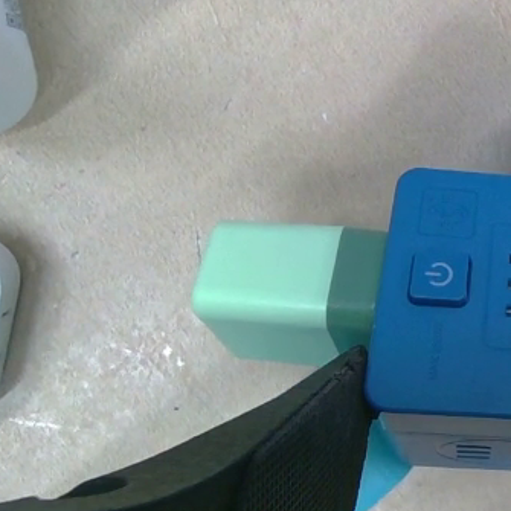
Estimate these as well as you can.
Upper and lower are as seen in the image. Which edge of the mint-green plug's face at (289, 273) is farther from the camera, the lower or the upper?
Upper

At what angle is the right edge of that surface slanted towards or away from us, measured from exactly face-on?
Towards by 20°

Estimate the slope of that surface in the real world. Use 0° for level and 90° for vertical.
34°

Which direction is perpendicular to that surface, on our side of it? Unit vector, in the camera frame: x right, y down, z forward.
(-0.34, -0.43, -0.83)

